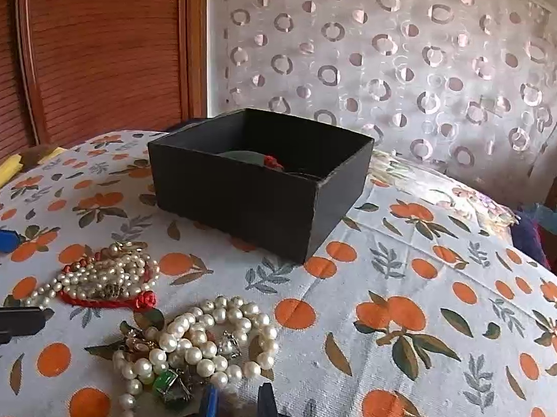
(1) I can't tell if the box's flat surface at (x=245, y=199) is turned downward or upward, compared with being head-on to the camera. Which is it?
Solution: down
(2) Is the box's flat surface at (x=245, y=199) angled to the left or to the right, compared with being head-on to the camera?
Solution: left
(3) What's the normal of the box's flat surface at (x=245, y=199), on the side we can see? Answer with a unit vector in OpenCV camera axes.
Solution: [-0.49, 0.42, -0.77]
